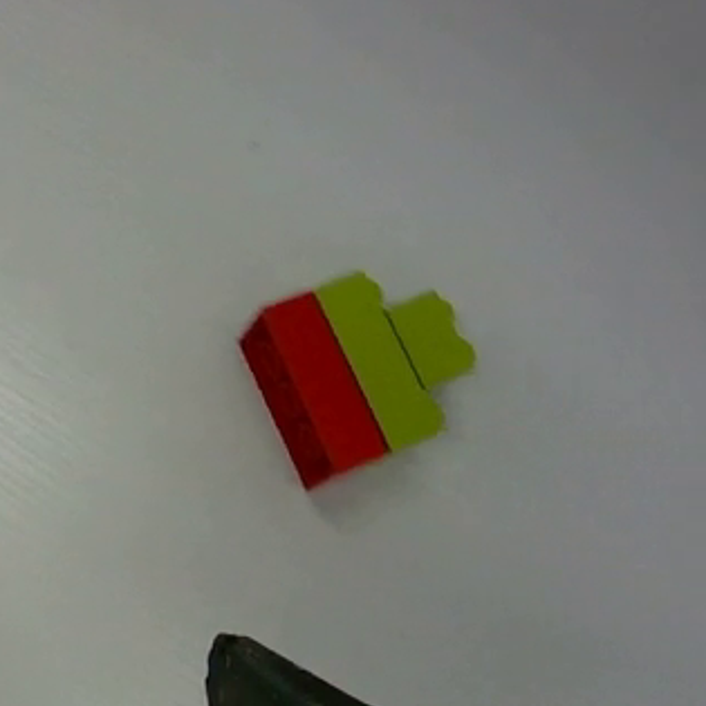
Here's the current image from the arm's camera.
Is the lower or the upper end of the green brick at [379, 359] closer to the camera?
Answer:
the lower end
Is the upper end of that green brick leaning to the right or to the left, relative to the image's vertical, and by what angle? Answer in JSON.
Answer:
{"direction": "left", "degrees": 26}
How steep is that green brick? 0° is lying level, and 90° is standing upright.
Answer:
0 deg
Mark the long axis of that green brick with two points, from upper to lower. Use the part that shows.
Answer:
[339, 278] and [419, 441]
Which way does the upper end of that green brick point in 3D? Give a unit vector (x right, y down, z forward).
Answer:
(-0.43, -0.89, 0.17)
